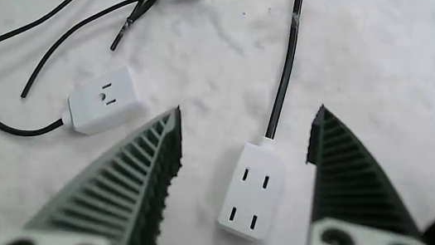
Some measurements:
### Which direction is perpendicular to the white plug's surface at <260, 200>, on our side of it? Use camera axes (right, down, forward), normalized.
(-0.04, -0.18, -0.98)

